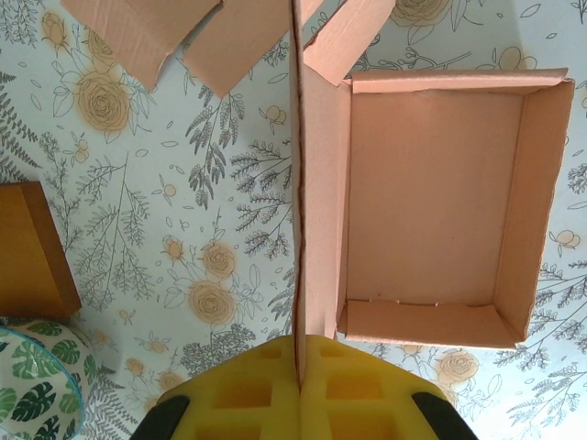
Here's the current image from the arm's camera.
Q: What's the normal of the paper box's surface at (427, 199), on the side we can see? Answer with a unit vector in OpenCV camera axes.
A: (-0.21, 0.26, -0.94)
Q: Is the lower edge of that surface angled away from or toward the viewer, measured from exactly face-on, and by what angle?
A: away from the viewer by 12°
